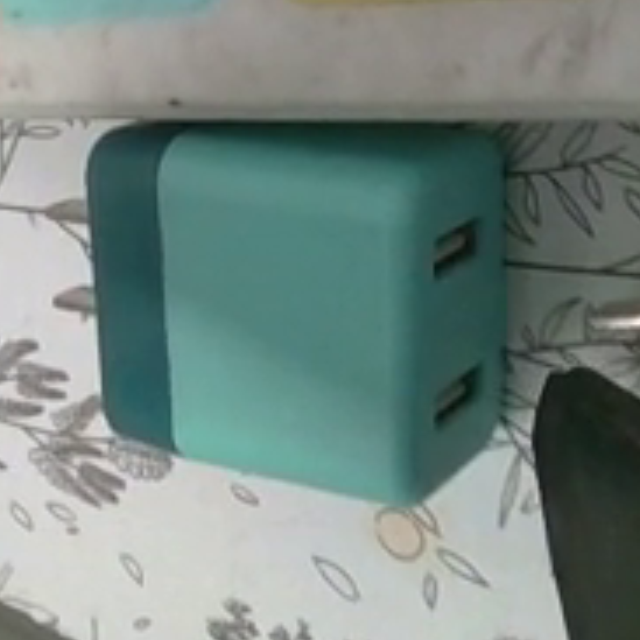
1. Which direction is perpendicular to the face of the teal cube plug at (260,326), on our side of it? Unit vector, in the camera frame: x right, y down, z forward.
(-0.52, 0.31, -0.80)
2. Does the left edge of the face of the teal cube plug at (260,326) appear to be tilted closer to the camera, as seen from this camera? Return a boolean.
False
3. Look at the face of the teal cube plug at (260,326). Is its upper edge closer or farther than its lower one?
Closer
